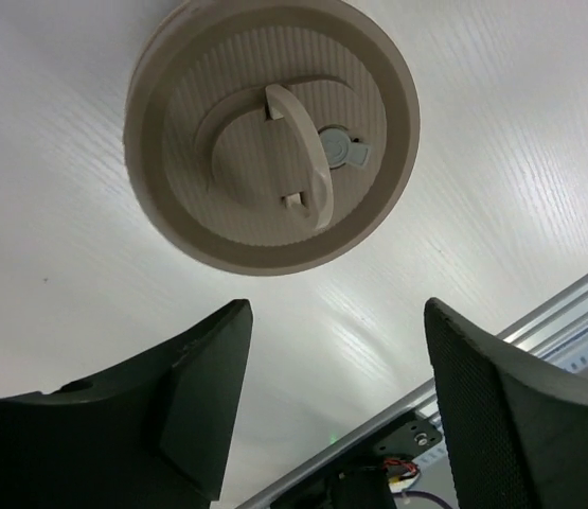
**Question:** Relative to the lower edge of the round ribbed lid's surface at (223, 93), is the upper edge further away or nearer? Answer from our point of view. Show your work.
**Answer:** Normal (right, down, forward): x=0.20, y=0.58, z=-0.79
Result: Nearer.

